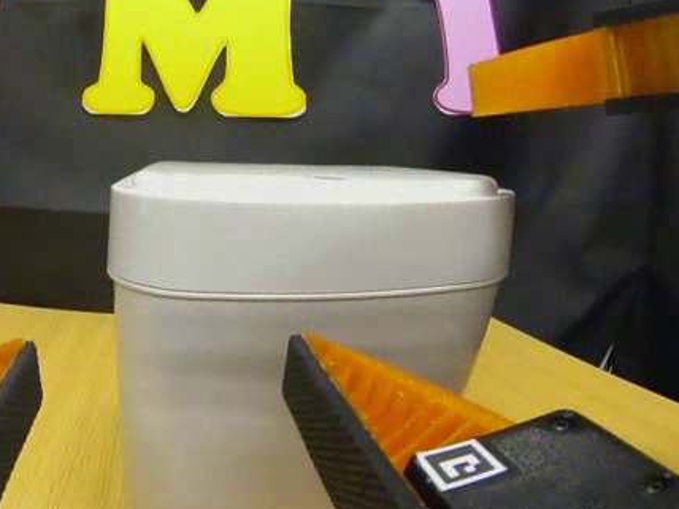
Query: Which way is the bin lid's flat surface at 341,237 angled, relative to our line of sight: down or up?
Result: Down
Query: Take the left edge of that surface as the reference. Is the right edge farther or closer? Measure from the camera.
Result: Farther
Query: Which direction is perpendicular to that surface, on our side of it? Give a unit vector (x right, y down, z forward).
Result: [0.27, 0.23, -0.93]
